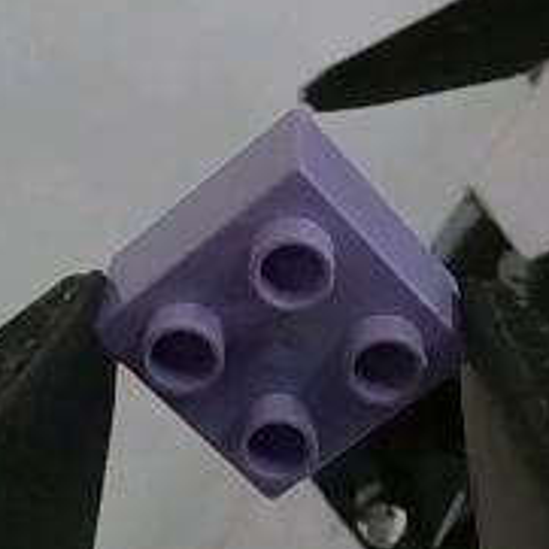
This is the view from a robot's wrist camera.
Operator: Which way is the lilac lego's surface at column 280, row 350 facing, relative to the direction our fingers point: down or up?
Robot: up
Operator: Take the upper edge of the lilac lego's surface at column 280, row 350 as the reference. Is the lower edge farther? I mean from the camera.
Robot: yes
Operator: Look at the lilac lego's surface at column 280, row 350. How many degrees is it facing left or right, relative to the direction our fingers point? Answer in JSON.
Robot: {"direction": "right", "degrees": 1}
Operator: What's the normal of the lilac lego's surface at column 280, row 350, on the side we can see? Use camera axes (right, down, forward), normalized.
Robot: (-0.03, 0.47, -0.88)
